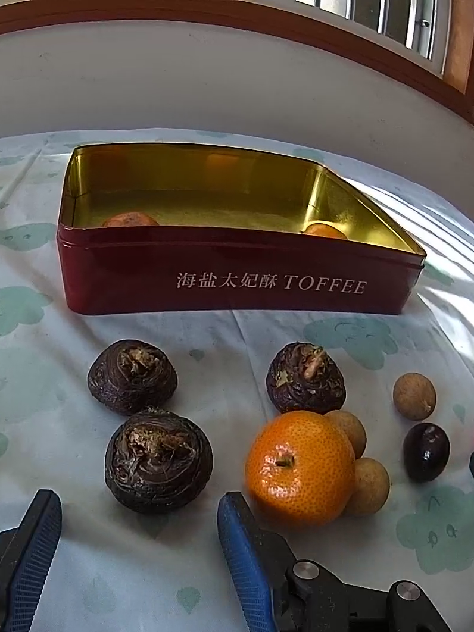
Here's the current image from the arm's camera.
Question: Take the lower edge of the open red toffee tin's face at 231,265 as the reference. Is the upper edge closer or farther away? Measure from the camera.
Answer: closer

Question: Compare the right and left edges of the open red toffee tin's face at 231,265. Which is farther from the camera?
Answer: the right edge

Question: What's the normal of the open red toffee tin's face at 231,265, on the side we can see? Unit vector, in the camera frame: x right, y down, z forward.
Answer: [0.27, 0.63, -0.73]

